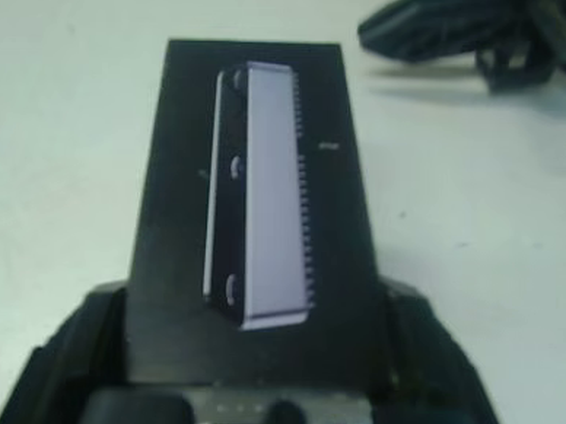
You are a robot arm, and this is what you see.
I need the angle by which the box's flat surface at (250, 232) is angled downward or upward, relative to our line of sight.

39° upward

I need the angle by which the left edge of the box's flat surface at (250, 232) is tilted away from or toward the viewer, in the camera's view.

0°

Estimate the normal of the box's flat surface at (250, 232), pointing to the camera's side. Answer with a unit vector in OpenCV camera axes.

(0.06, -0.66, -0.75)

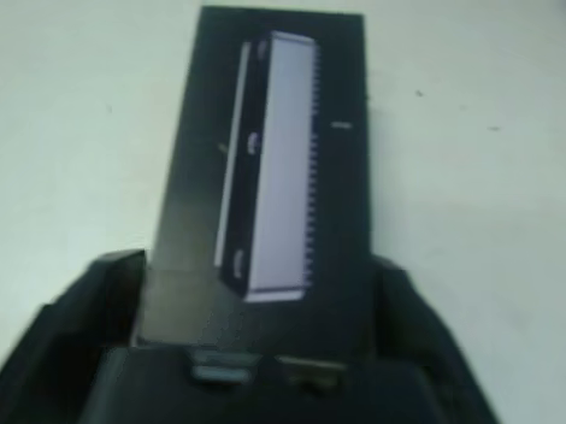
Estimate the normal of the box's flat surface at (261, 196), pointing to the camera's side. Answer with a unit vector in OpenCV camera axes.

(0.07, -0.51, -0.86)

